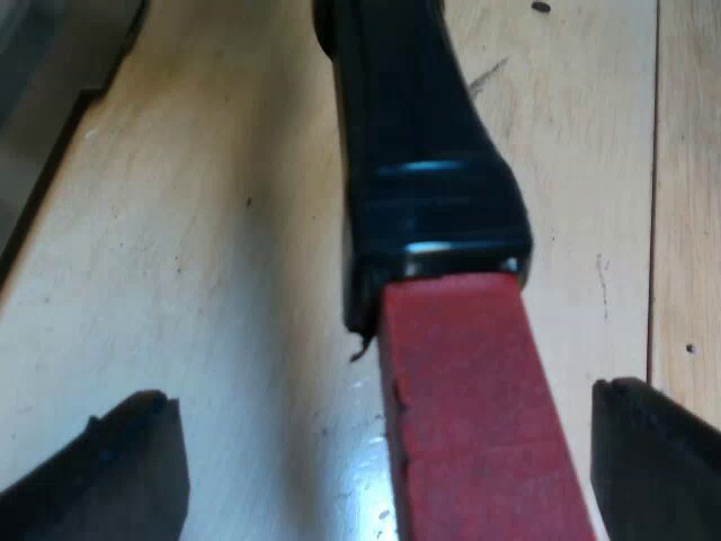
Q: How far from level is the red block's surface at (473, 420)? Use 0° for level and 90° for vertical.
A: 2 degrees
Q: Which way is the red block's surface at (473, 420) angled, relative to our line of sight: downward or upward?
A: Up
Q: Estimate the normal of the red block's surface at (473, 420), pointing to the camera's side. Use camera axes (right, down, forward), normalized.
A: (0.04, -0.49, -0.87)
